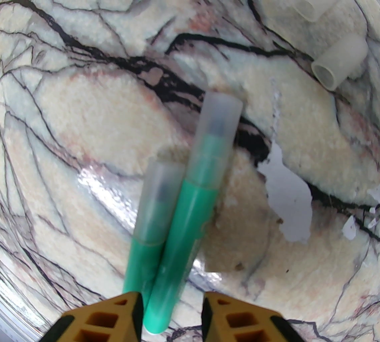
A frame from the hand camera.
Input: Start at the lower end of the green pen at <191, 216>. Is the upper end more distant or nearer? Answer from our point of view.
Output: nearer
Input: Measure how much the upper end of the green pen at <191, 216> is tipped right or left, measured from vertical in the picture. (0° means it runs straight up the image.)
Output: 17 degrees right
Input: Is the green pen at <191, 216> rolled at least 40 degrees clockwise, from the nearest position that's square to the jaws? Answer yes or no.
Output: no
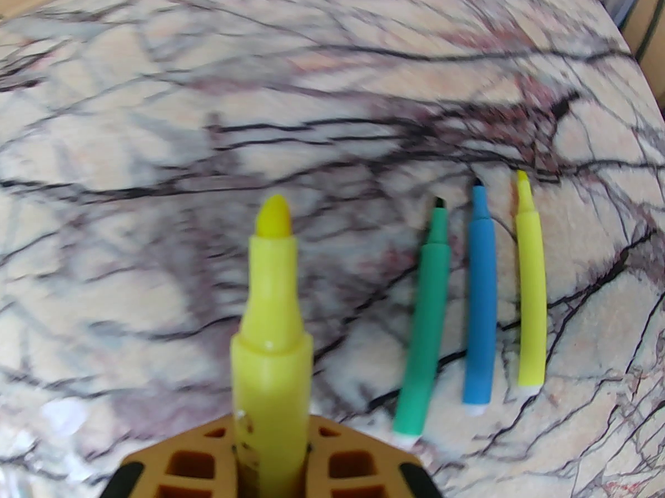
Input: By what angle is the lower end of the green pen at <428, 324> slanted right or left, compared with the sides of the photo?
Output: 8 degrees left
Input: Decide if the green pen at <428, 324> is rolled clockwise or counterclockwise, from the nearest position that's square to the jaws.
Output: clockwise
